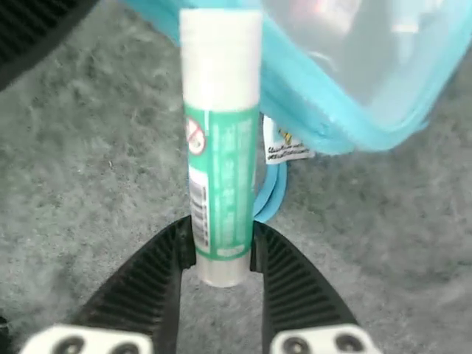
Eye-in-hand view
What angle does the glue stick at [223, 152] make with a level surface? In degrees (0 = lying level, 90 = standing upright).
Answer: 12°
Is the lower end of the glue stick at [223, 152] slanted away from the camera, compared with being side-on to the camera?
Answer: yes
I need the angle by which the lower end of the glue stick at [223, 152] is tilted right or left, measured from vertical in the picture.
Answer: 0°
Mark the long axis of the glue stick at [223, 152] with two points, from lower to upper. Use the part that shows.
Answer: [223, 287] and [223, 9]
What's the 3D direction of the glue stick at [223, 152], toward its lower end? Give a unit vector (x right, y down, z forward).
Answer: x=-0.02, y=0.89, z=0.45
